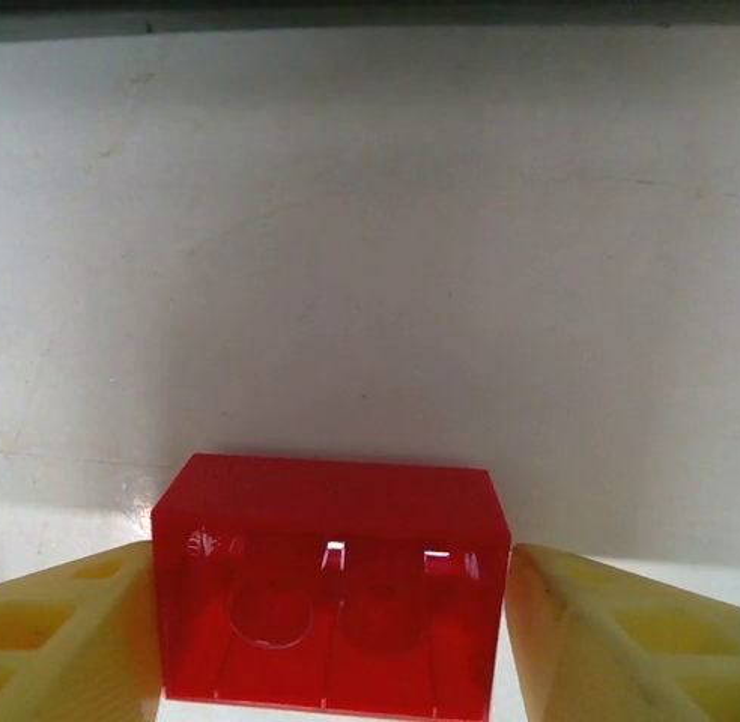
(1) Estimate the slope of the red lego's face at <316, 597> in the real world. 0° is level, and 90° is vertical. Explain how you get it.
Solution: Normal (right, down, forward): x=-0.01, y=0.23, z=-0.97
Up: x=-0.02, y=0.27, z=-0.96
Result: 3 degrees
